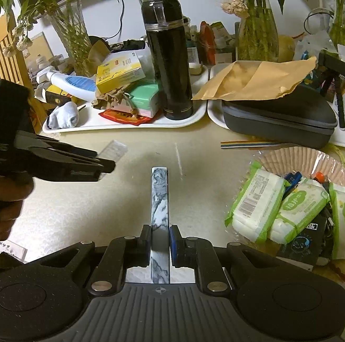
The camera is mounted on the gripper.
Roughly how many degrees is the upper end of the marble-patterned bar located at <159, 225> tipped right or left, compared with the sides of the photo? 0 degrees.
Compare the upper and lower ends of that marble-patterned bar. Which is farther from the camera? Upper.
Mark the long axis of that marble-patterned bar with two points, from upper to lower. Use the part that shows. <159, 166> and <160, 283>
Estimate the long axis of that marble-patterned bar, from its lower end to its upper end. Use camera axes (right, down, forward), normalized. [-0.04, -0.82, 0.57]
